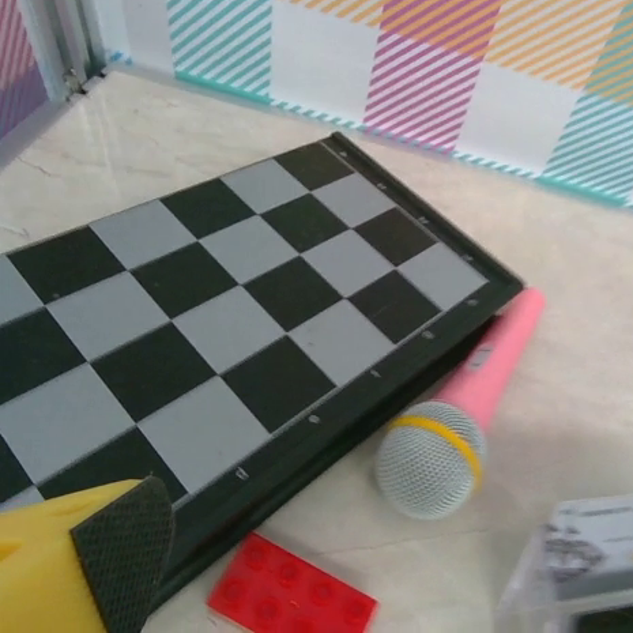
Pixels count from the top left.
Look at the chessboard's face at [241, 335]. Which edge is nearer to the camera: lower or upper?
lower
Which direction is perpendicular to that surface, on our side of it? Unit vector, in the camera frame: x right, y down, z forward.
[0.07, -0.60, -0.80]
